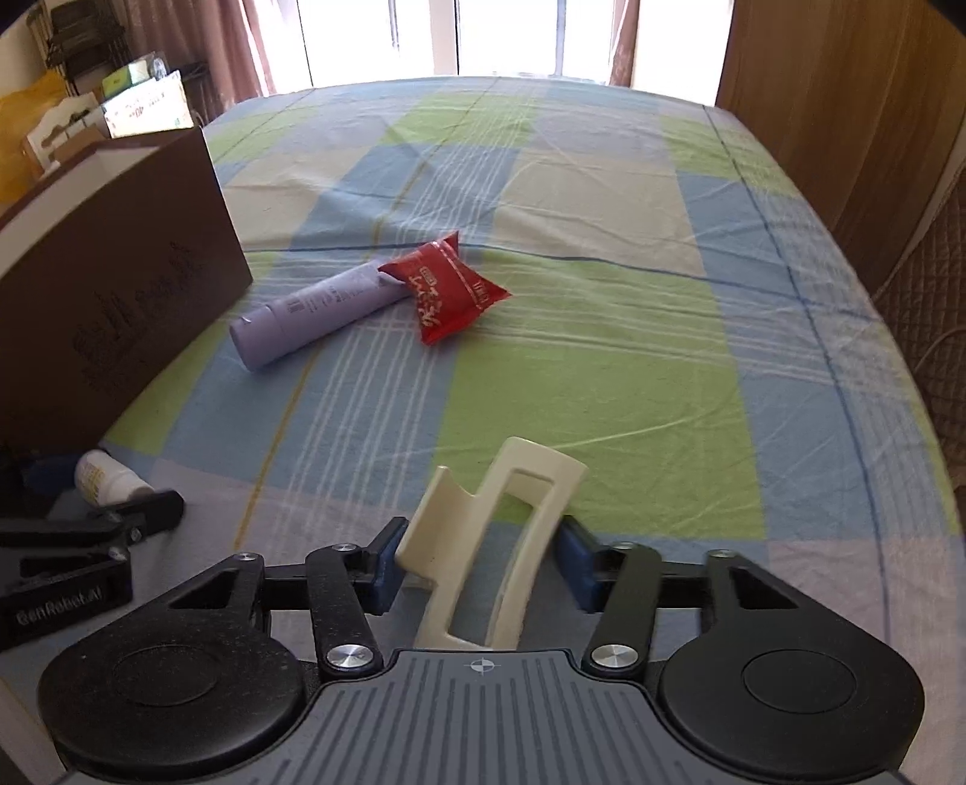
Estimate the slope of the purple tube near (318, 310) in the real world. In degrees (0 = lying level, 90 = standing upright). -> 10°
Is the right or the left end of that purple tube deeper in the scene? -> right
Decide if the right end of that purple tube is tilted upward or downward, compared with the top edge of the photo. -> up
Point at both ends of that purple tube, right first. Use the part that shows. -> (403, 274) and (236, 350)
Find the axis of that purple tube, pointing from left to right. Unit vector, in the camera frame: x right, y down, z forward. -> (0.72, -0.45, 0.53)
